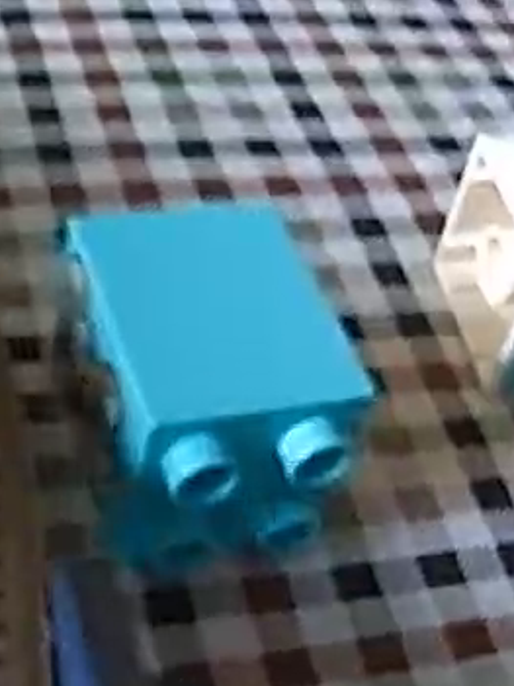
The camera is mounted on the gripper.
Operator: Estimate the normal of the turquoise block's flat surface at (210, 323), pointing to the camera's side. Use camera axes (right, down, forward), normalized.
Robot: (0.23, -0.68, -0.70)
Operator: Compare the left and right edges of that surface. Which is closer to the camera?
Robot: the left edge
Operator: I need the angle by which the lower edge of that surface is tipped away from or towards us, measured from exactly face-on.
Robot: 45 deg towards us
